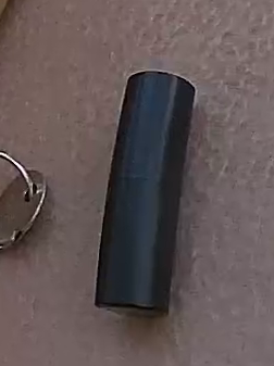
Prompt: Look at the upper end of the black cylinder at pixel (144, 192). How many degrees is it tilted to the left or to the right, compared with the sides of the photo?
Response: to the right by 8 deg

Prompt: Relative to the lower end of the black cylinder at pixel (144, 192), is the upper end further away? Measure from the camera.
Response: yes

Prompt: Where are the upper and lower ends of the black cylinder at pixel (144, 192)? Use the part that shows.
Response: (164, 71) and (132, 313)

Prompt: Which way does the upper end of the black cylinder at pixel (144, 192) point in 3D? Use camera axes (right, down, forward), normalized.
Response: [0.14, -0.96, 0.26]

